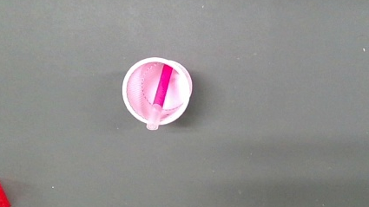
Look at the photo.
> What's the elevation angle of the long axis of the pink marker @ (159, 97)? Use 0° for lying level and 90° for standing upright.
47 degrees
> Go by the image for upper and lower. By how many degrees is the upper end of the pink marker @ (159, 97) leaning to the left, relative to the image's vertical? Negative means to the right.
-15
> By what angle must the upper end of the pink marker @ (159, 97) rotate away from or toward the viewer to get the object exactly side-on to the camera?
turn it toward the viewer by 39 degrees
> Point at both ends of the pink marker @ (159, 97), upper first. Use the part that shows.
(168, 65) and (151, 130)
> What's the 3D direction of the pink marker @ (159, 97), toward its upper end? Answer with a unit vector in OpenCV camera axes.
(0.16, -0.76, 0.63)
